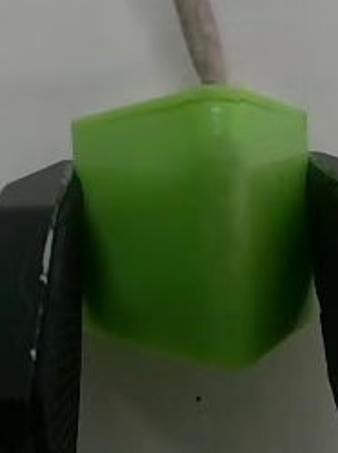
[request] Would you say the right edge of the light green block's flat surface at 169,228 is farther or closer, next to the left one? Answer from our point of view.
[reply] Closer
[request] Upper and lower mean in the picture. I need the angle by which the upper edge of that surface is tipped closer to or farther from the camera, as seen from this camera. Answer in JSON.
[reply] {"direction": "closer", "degrees": 5}
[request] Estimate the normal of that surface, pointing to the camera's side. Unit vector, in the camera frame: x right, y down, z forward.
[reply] x=-0.52, y=0.07, z=-0.85
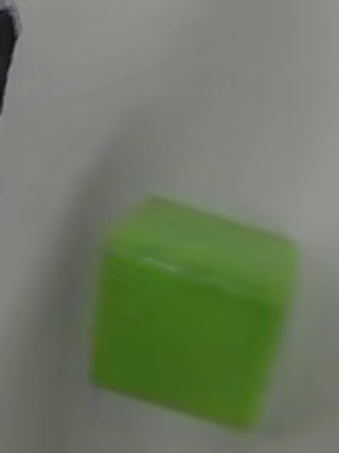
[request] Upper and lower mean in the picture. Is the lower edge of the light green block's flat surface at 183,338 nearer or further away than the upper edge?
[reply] Further away
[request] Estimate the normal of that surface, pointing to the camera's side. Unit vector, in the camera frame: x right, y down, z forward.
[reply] x=-0.20, y=0.52, z=-0.83
